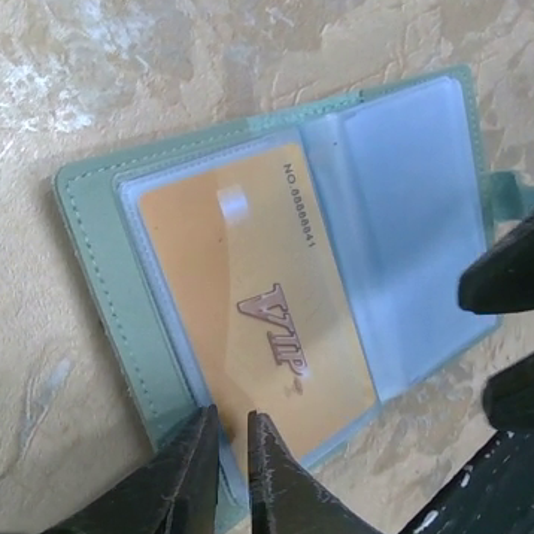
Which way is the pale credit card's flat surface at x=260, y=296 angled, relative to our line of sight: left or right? Right
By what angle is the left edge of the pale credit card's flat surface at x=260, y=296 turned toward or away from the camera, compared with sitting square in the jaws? Toward the camera by 33°
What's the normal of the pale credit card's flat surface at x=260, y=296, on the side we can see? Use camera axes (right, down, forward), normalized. x=0.57, y=-0.04, z=-0.82
